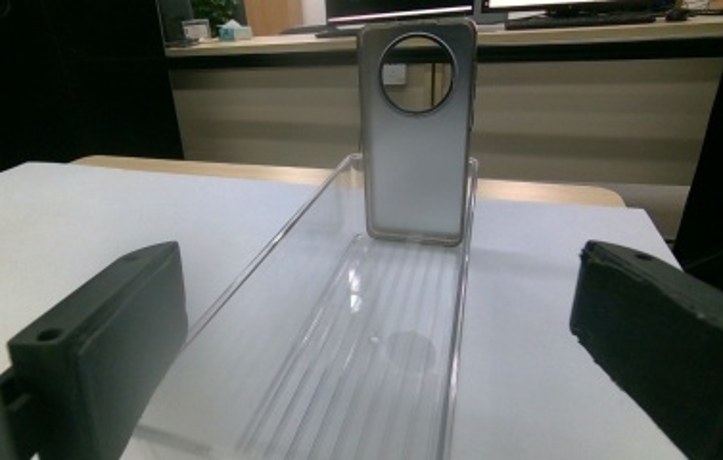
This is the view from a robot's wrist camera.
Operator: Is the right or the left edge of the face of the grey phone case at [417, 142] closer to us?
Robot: Right
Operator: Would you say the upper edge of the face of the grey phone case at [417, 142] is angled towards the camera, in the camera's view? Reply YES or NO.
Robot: YES
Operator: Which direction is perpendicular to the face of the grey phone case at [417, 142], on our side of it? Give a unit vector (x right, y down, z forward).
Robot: [-0.26, 0.48, -0.84]
